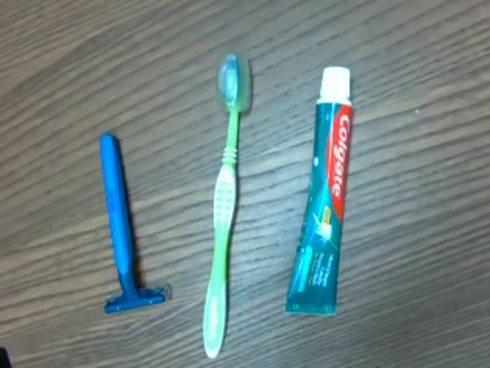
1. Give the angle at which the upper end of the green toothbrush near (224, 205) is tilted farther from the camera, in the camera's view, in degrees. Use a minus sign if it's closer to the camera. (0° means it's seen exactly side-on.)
1
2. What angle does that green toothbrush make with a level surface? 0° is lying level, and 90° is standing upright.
1 degree
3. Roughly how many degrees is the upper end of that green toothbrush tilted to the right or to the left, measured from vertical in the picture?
5 degrees to the right
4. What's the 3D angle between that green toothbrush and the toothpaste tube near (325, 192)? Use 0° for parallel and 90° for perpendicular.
2 degrees
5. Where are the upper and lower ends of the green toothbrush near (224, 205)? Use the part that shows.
(238, 54) and (210, 357)
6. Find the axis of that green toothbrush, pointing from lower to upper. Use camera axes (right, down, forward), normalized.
(0.09, -0.99, 0.06)
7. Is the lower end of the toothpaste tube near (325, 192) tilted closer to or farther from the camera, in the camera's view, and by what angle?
2 degrees closer to the camera
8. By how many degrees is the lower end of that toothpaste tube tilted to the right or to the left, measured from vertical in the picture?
6 degrees to the left
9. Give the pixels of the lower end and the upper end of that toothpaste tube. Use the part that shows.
(312, 316) and (338, 67)
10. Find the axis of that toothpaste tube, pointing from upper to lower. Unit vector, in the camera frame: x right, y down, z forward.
(-0.11, 0.99, -0.03)
